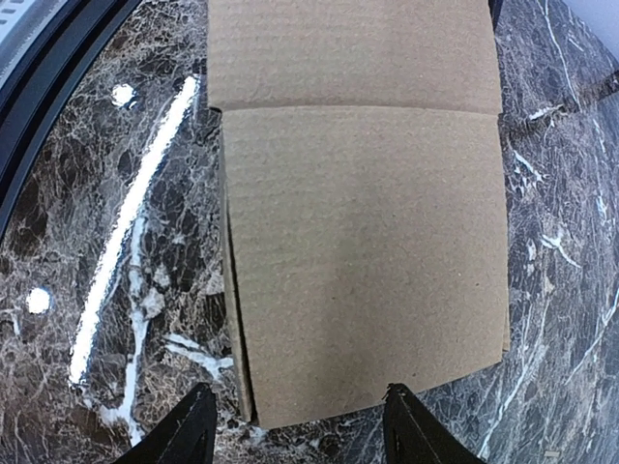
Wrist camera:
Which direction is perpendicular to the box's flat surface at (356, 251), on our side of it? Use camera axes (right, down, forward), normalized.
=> x=0.22, y=0.00, z=-0.98
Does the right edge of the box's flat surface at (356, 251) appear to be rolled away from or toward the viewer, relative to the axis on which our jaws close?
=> away
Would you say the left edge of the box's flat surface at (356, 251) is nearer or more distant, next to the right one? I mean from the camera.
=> nearer
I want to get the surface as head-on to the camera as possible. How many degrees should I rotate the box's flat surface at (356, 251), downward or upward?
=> turn it up by 3 degrees
